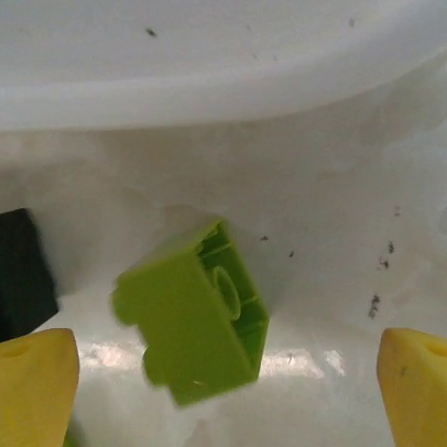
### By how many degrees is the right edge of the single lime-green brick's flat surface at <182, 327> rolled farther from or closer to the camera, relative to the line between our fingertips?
11° closer.

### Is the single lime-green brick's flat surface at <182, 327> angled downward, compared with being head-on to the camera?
Yes.

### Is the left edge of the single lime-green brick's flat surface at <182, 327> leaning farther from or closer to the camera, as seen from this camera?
Farther.

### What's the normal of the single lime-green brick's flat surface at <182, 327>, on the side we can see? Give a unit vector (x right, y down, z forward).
[-0.19, 0.20, -0.96]

